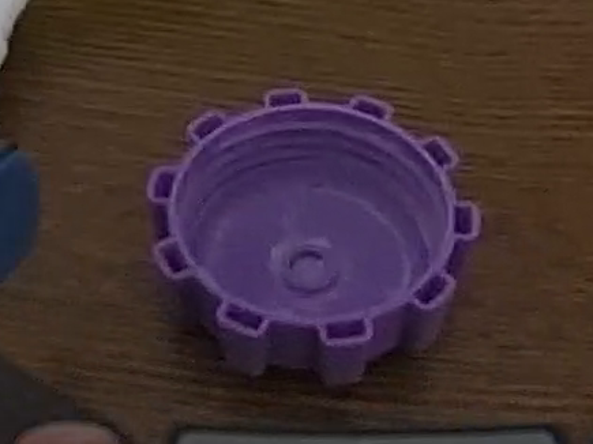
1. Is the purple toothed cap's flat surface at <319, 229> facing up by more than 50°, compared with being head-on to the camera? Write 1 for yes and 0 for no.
0
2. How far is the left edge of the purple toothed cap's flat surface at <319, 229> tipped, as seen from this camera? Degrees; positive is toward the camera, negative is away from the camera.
-3
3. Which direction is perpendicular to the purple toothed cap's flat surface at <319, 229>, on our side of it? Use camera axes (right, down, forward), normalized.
x=-0.06, y=-0.49, z=-0.87
